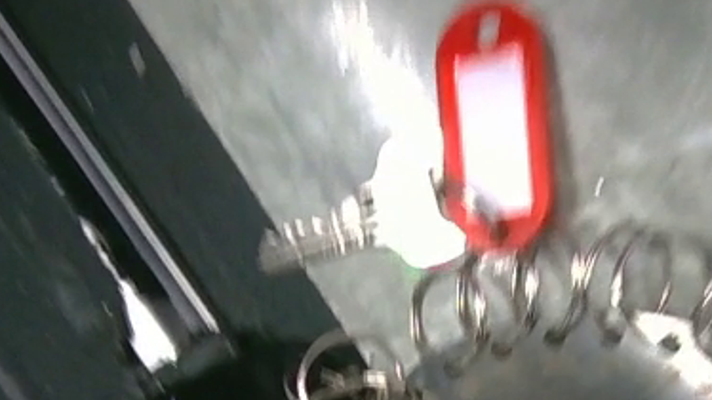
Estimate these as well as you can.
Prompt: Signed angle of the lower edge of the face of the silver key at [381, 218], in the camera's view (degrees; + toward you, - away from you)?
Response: 1

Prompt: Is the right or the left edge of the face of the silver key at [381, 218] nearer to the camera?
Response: Right.

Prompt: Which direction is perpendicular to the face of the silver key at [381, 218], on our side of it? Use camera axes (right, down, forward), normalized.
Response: (-0.42, -0.03, -0.91)

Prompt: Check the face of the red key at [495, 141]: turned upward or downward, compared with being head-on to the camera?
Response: Up.

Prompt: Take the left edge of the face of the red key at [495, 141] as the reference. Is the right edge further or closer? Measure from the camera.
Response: Closer.

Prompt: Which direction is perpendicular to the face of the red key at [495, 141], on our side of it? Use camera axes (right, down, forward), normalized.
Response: (-0.46, -0.16, -0.88)

